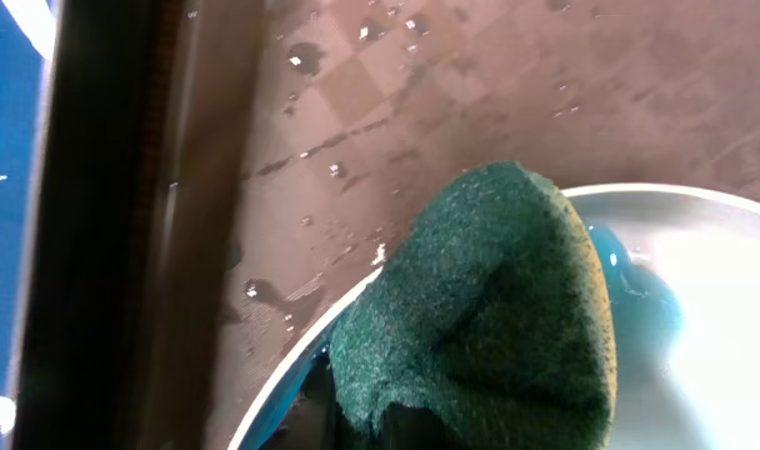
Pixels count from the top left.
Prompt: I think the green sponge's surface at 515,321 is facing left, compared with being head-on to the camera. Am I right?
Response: No

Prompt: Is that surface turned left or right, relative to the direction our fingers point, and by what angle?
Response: Right by 2 degrees

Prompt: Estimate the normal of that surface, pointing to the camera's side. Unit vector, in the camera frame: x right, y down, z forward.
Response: [0.09, 0.00, -1.00]

